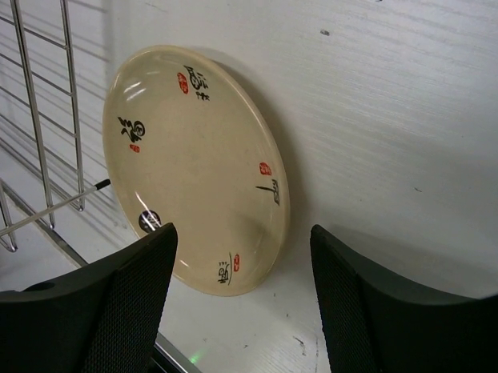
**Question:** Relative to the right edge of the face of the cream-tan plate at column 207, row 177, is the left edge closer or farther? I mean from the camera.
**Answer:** Farther

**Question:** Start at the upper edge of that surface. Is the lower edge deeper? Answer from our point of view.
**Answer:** Yes

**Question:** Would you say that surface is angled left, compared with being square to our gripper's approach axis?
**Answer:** Yes

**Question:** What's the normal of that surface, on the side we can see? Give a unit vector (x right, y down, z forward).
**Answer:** x=-0.60, y=0.31, z=-0.74

